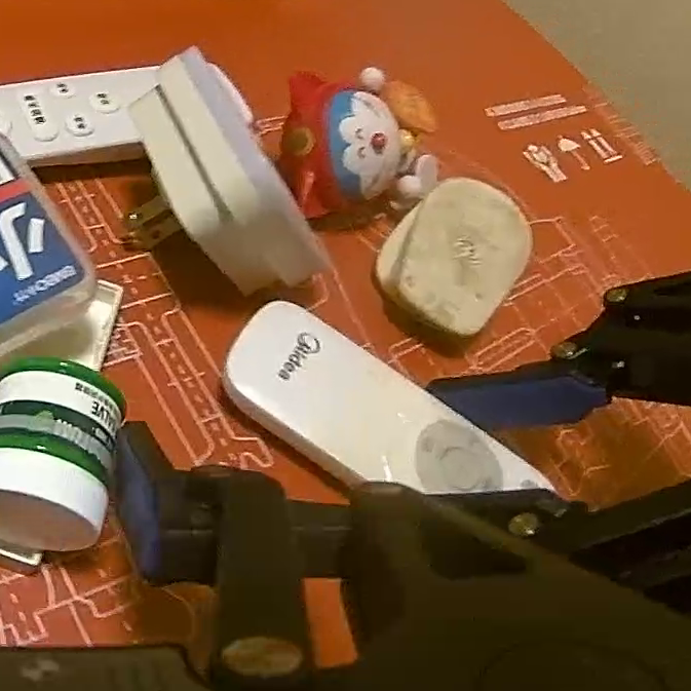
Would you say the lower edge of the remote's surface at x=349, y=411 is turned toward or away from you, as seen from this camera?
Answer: toward me
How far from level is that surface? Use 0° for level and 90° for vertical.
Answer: 5°
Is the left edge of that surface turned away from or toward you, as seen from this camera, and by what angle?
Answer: 29° toward me
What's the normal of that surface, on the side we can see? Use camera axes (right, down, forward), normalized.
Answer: [0.43, -0.48, -0.76]
